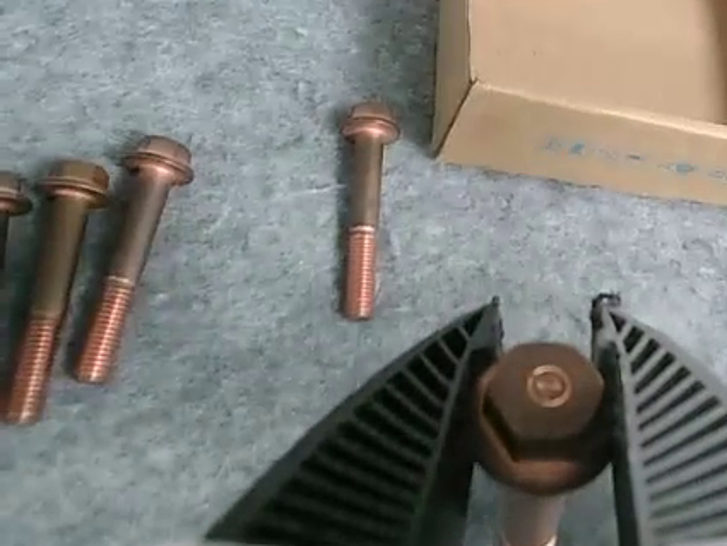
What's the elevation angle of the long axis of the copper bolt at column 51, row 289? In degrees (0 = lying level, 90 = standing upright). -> 7°
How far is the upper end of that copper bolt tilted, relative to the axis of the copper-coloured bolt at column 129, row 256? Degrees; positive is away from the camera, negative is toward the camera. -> 0
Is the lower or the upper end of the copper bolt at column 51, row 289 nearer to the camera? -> the lower end
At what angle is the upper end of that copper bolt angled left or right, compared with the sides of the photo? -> 13° right
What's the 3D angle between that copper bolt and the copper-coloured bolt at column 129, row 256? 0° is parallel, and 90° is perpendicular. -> 6°
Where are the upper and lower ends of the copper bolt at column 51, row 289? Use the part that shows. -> column 80, row 161 and column 21, row 424
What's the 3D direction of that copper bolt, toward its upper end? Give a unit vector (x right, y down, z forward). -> (0.08, -0.97, 0.24)
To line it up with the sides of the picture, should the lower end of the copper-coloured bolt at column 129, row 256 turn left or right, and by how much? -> turn it 18° right
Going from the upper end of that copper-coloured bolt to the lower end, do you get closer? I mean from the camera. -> yes
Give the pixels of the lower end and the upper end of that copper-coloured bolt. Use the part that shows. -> column 88, row 382 and column 168, row 138
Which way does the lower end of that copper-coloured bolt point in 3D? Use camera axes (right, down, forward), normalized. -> (-0.18, 0.94, -0.28)
